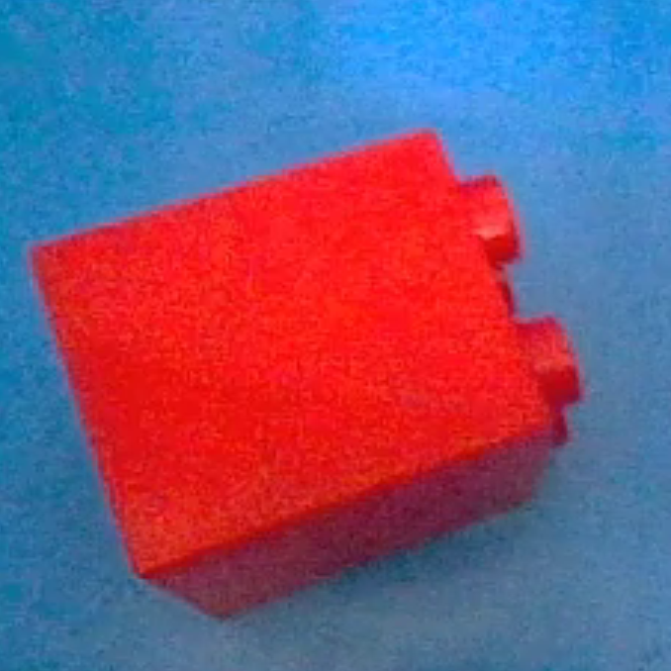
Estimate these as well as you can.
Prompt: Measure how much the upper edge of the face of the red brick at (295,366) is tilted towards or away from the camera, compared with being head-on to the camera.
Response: Away from the camera by 18 degrees.

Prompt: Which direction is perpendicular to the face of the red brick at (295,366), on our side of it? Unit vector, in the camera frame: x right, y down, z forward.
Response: x=-0.11, y=-0.33, z=-0.94

